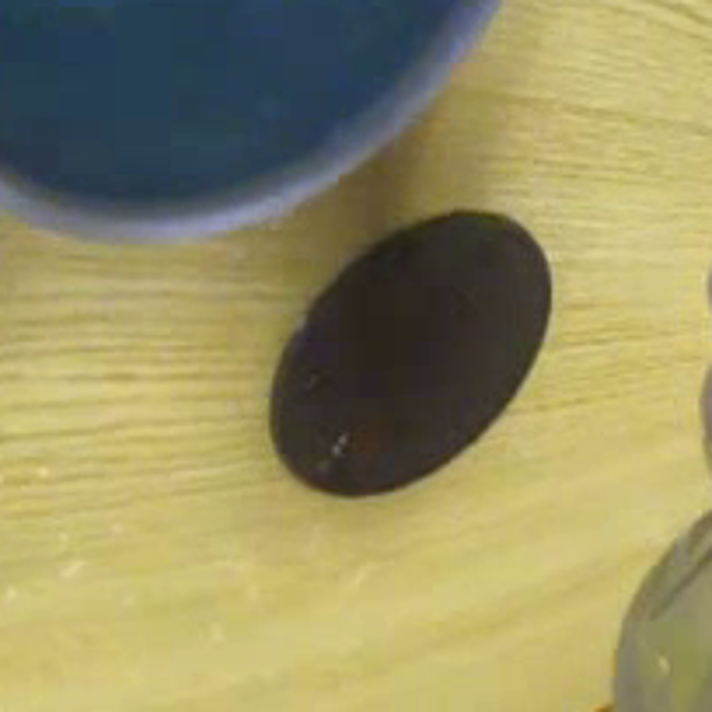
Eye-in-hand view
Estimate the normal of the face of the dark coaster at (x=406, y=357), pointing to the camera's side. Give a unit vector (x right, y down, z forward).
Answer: [0.63, 0.54, -0.57]
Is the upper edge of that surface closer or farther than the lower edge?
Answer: closer
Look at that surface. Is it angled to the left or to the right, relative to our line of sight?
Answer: right
